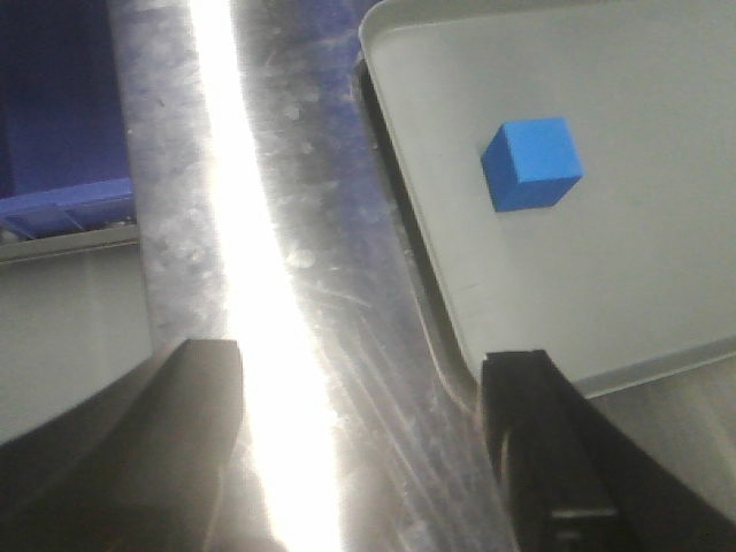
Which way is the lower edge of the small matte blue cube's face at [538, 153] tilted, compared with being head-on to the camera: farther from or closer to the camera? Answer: closer to the camera
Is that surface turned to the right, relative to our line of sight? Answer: yes
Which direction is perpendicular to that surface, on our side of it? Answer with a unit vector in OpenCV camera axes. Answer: (0.09, -0.34, -0.94)
